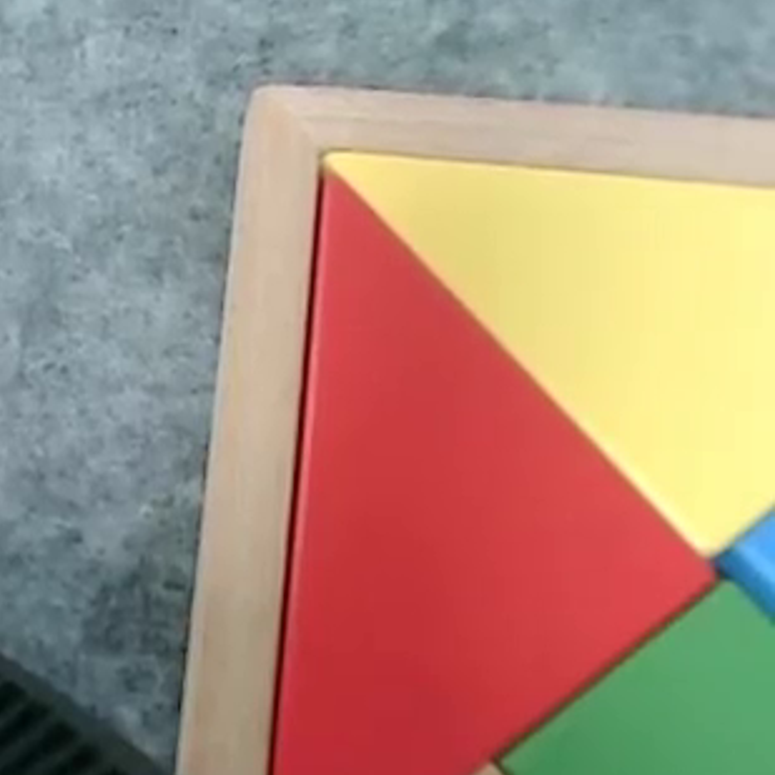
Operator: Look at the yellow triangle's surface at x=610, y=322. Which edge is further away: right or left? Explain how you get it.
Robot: Normal (right, down, forward): x=0.21, y=-0.25, z=-0.95
Result: Right
